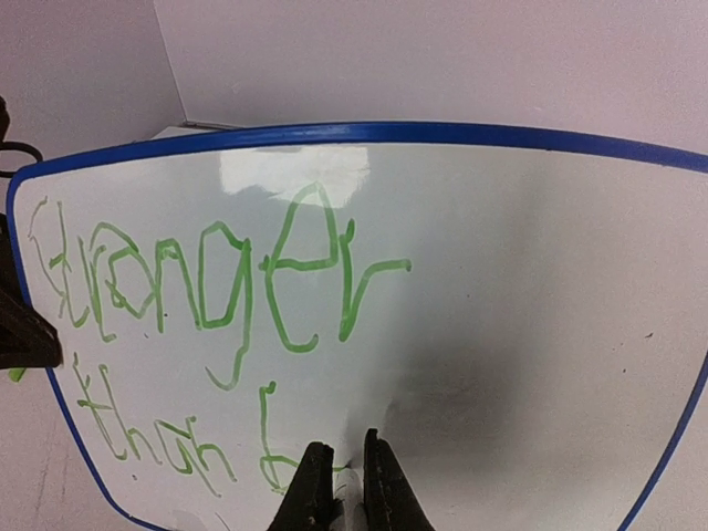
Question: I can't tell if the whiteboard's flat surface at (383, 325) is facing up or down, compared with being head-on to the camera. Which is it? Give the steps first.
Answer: Normal (right, down, forward): (-0.12, 0.28, -0.95)
Result: Down.

